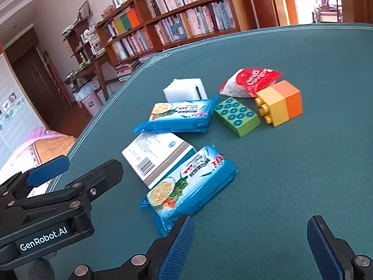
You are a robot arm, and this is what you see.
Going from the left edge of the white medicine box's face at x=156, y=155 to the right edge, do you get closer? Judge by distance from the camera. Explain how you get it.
Normal (right, down, forward): x=-0.44, y=-0.67, z=-0.60
Result: yes
